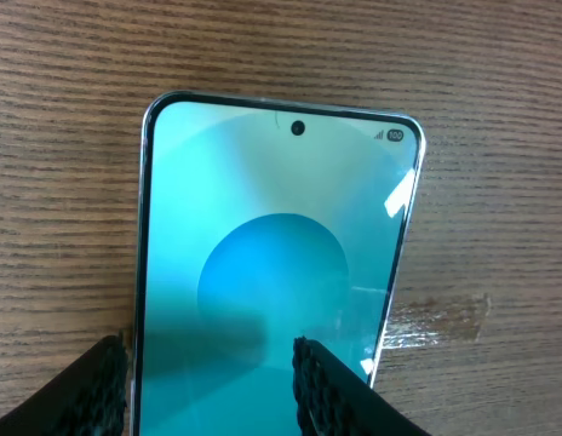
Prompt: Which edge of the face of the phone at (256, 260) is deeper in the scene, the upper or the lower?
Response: lower

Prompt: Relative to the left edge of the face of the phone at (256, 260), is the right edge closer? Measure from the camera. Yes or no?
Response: no

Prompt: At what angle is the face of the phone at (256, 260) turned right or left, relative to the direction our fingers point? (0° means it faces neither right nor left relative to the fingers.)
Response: right by 11 degrees

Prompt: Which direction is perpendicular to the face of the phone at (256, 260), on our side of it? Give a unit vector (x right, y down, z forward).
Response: (0.34, 0.24, -0.91)

